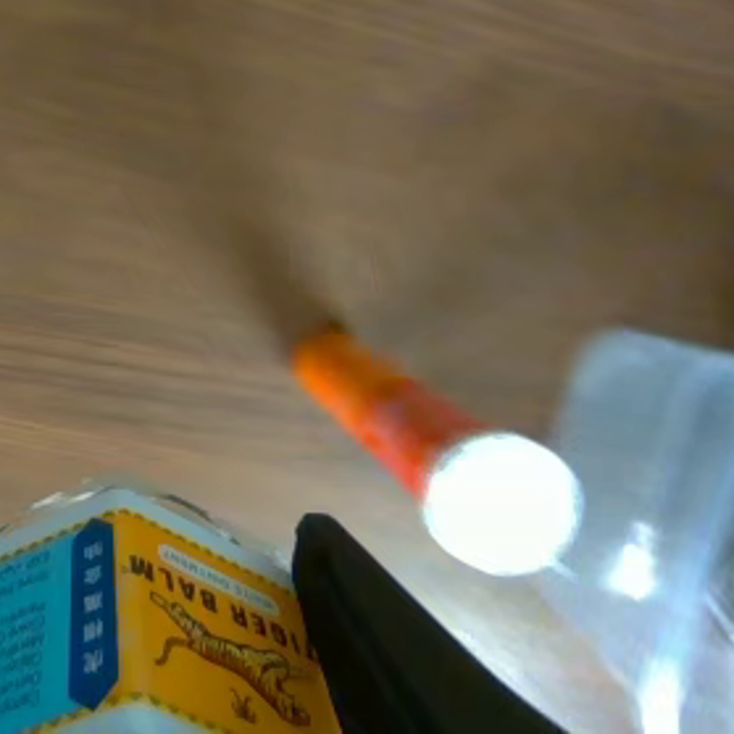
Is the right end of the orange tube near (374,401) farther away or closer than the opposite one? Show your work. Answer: Ends: right (450,468); left (303,339)
Axis, left to right (right, down, forward): (0.32, 0.25, -0.91)
Result: Closer.
